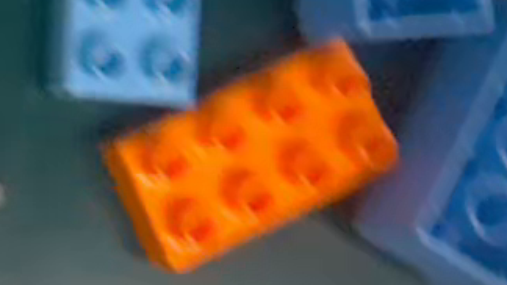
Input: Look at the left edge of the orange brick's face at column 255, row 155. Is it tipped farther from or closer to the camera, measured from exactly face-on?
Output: closer
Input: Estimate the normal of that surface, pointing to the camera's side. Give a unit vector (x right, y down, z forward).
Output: (0.57, 0.03, -0.82)
